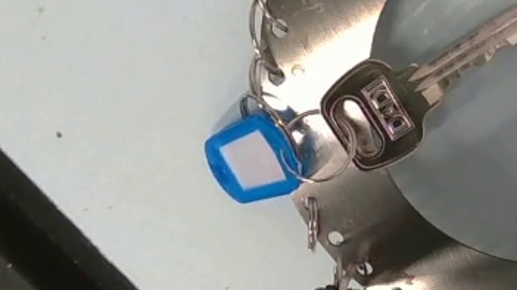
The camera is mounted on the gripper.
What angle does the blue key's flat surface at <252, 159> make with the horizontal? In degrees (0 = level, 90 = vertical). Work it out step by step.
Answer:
Normal (right, down, forward): (-0.44, 0.38, -0.81)
Up: (-0.43, 0.31, -0.85)
Result: 4 degrees.
